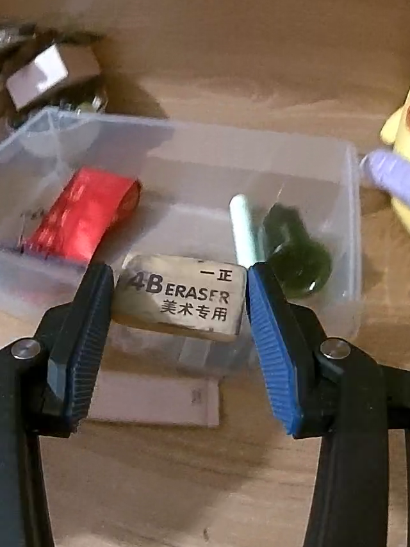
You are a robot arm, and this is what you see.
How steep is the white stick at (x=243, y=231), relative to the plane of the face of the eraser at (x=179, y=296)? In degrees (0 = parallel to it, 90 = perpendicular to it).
22°

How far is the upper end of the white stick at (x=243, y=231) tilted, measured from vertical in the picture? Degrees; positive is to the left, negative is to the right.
10

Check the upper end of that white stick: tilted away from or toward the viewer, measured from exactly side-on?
away

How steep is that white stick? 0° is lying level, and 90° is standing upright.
1°

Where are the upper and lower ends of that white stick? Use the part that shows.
(x=237, y=194) and (x=249, y=267)

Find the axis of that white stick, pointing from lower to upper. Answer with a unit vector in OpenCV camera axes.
x=-0.04, y=-0.75, z=0.66

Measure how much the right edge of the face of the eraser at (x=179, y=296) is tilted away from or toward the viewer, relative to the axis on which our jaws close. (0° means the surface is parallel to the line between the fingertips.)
toward by 2°

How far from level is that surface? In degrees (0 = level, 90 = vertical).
21°

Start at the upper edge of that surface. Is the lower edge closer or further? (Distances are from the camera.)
closer

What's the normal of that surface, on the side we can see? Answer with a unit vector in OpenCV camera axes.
x=0.04, y=-0.34, z=-0.94

